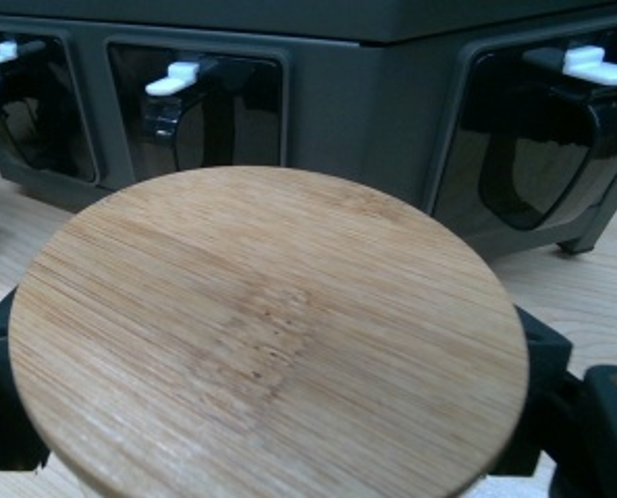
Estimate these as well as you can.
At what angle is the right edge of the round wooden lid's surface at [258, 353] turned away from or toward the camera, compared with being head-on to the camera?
Away by 5°
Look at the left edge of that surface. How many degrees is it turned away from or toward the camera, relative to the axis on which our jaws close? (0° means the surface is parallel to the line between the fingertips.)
Away by 2°
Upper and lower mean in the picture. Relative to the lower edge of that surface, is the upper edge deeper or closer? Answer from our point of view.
Deeper
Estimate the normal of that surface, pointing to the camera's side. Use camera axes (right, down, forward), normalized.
[0.13, -0.77, -0.62]
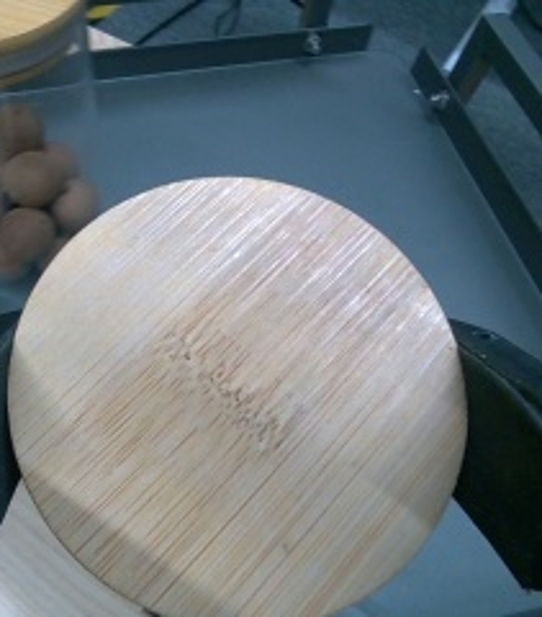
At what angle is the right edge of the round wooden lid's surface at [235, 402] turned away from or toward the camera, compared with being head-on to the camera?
Away by 7°
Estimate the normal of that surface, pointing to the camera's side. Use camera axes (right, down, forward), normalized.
[0.17, -0.19, -0.97]
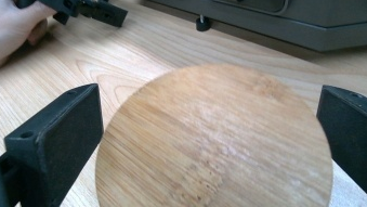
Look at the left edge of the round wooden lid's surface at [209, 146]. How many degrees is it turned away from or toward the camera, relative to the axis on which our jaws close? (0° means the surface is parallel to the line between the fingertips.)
Away by 10°
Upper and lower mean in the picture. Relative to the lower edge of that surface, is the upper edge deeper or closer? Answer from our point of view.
Deeper
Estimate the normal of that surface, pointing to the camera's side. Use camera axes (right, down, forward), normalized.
[-0.18, -0.58, -0.80]
